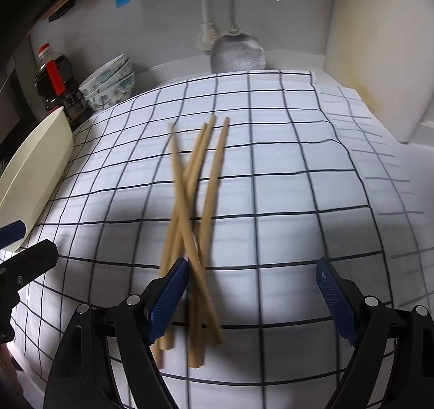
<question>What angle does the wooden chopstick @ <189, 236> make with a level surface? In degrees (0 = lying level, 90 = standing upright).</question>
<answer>1 deg</answer>
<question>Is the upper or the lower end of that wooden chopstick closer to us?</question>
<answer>the lower end</answer>
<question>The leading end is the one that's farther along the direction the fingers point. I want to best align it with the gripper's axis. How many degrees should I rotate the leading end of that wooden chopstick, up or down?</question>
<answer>turn it 44 deg down</answer>
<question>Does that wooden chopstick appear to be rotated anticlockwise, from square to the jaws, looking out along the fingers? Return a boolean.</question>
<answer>true</answer>
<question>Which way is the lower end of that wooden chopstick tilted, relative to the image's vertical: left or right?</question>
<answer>right</answer>
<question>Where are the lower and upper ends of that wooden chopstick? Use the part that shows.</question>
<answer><219, 343> and <173, 126></answer>
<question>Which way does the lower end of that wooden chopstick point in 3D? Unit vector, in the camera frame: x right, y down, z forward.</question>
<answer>x=0.24, y=0.78, z=-0.58</answer>
